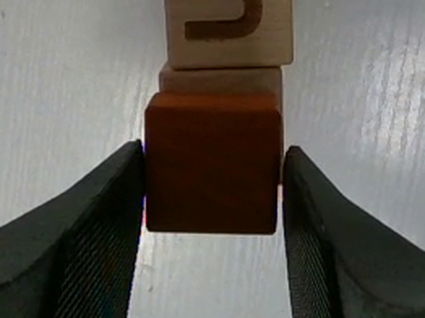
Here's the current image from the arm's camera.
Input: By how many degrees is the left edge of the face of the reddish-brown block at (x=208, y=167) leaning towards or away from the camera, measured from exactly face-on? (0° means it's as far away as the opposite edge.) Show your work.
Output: Normal (right, down, forward): [-0.07, 0.30, -0.95]
Result: 5 deg away from the camera
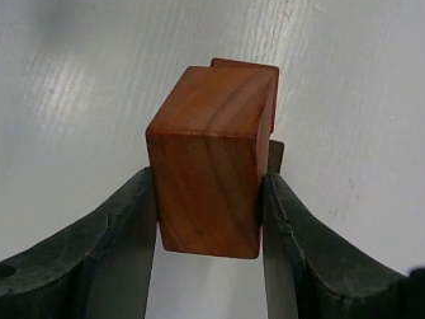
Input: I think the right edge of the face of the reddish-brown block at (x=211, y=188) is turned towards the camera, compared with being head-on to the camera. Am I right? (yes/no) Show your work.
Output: Normal (right, down, forward): [-0.17, 0.54, -0.83]
Result: yes
